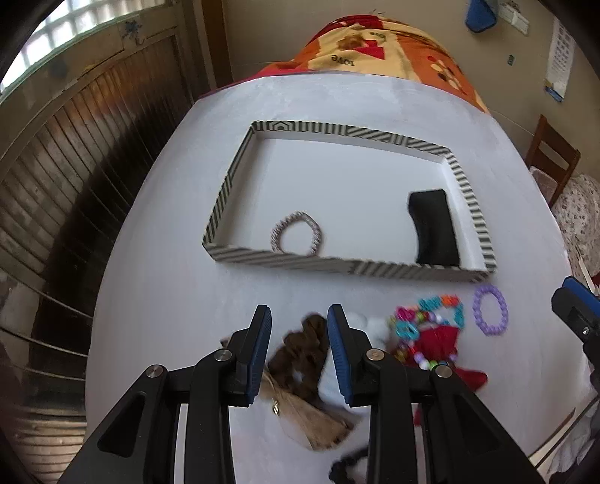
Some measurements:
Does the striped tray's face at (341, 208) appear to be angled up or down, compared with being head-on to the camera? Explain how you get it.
Normal (right, down, forward): [0.01, -0.50, -0.87]
Result: Up
